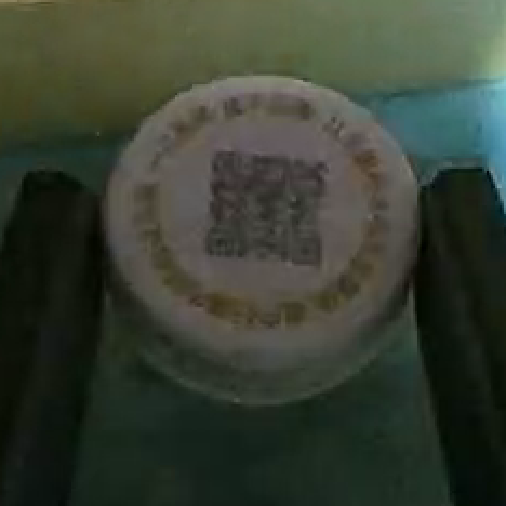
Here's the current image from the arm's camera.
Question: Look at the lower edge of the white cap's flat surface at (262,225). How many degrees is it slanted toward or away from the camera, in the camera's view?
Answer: Toward by 20 deg.

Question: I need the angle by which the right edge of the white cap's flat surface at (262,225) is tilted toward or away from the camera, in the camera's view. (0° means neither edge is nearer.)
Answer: Away by 8 deg.

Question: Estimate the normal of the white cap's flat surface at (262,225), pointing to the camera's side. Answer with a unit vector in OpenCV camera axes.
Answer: x=0.12, y=-0.32, z=-0.94

